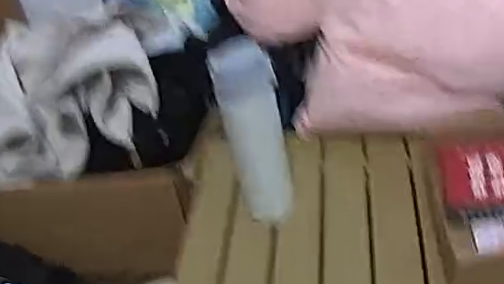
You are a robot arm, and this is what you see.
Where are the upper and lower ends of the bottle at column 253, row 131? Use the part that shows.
column 234, row 38 and column 273, row 223
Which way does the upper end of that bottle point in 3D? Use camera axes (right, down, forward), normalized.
(-0.17, -0.79, -0.59)
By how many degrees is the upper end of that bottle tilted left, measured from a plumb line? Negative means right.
-1
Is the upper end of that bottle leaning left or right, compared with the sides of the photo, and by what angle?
12 deg left
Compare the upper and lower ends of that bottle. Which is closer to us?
The upper end
